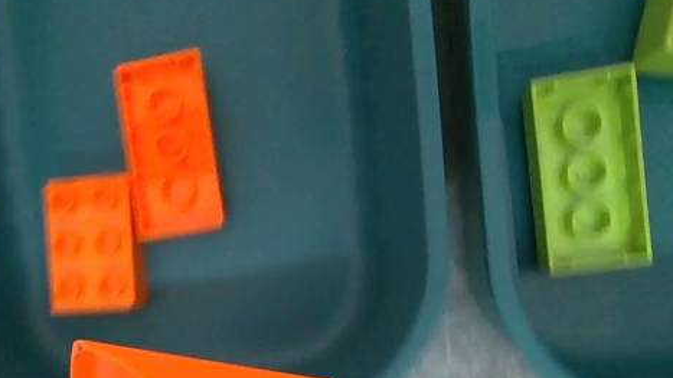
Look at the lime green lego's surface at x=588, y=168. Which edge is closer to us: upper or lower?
lower
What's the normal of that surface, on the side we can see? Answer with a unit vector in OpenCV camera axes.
(-0.05, -0.15, -0.99)
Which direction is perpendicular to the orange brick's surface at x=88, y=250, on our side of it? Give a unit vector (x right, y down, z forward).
(0.06, -0.17, -0.98)
